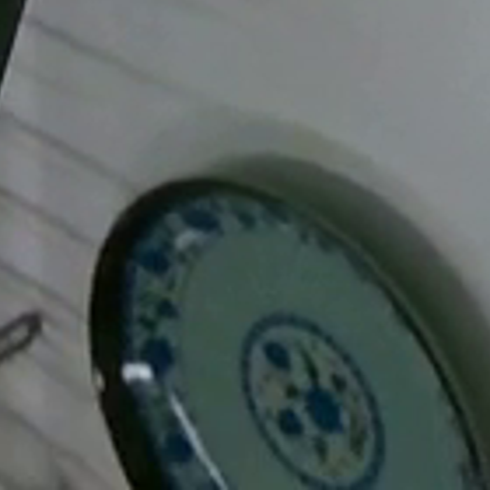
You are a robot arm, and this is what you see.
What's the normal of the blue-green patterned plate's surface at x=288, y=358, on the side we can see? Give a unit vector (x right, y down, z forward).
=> x=-0.67, y=0.45, z=-0.59
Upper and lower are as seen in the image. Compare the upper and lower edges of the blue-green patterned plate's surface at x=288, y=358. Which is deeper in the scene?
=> The lower edge
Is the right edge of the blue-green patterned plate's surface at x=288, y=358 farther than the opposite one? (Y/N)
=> N
